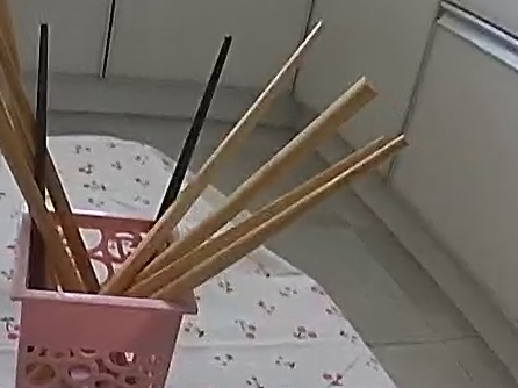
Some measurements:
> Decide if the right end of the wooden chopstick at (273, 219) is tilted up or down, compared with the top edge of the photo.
Up.
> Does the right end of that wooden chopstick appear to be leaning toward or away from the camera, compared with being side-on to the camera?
Toward the camera.
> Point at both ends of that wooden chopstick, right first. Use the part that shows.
(402, 133) and (142, 304)
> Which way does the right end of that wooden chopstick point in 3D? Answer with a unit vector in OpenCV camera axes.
x=0.73, y=-0.51, z=-0.45
